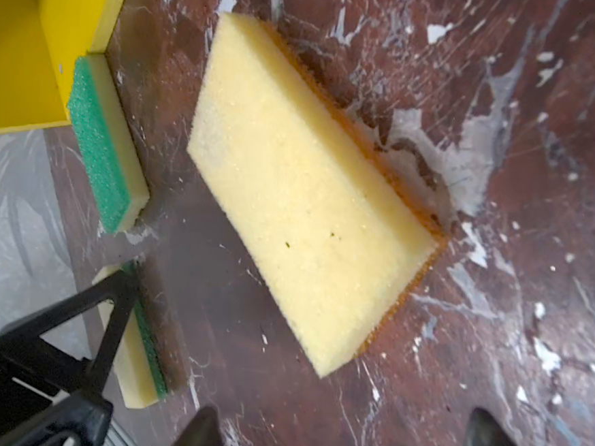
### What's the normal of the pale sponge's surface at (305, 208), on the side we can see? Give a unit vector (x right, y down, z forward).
[-0.78, 0.24, -0.58]

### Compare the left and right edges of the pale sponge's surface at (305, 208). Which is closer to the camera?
The right edge.

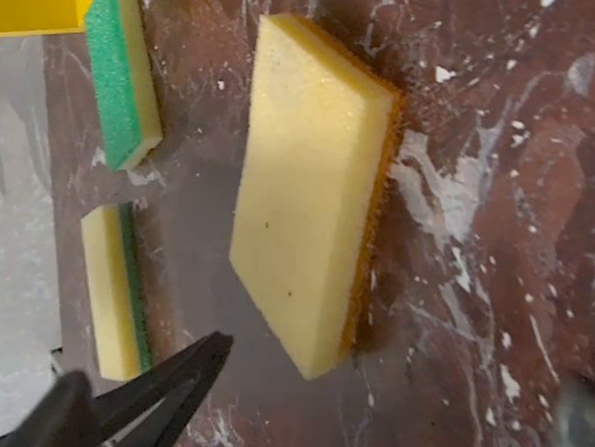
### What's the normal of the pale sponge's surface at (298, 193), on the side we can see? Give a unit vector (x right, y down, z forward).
[-0.83, 0.22, -0.51]

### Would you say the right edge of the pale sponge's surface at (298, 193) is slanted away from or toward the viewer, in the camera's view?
Toward the viewer.

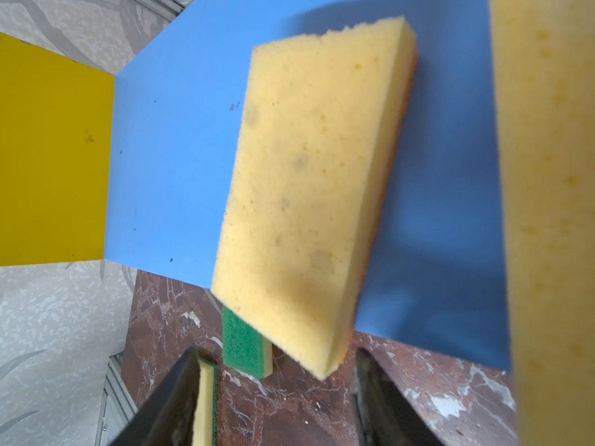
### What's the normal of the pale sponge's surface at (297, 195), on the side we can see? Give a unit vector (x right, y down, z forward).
[-0.66, -0.01, -0.75]

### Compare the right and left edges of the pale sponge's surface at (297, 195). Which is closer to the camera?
The right edge.

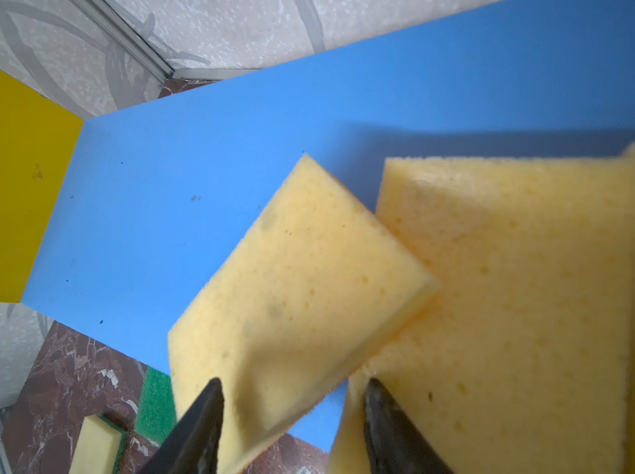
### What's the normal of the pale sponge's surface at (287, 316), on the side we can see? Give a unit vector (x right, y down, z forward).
[-0.54, -0.37, -0.76]

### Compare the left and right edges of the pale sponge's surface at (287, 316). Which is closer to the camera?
The right edge.

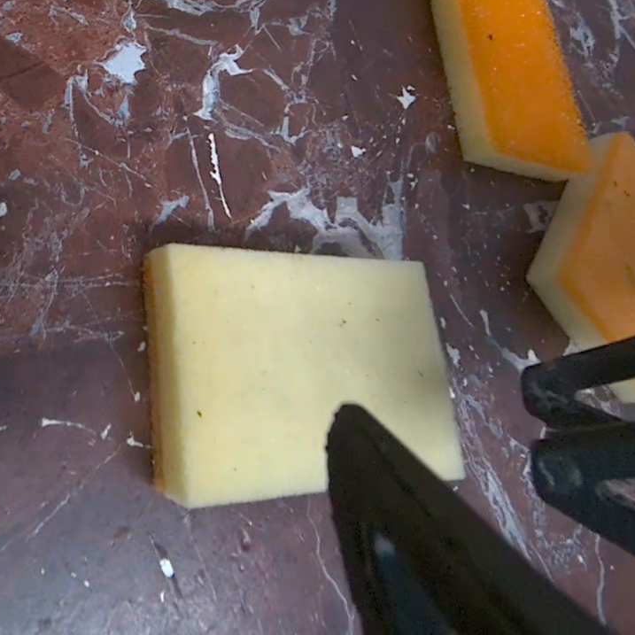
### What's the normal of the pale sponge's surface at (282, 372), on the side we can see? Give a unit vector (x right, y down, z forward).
[0.69, -0.10, -0.72]

